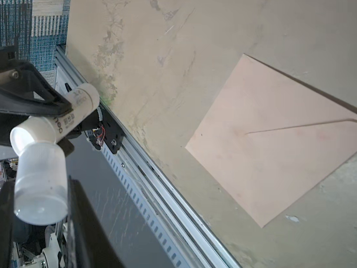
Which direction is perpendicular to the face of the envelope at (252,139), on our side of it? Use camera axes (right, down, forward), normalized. (-0.67, 0.25, -0.70)
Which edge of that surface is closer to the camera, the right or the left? The right edge.
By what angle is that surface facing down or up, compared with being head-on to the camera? Down by 18°.
